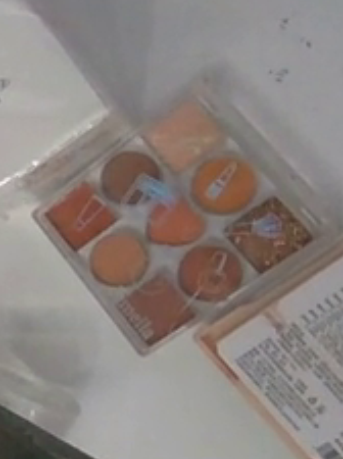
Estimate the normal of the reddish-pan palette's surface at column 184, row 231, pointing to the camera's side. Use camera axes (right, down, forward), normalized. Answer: x=-0.16, y=-0.07, z=-0.98
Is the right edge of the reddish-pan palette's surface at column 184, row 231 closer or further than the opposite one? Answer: Closer
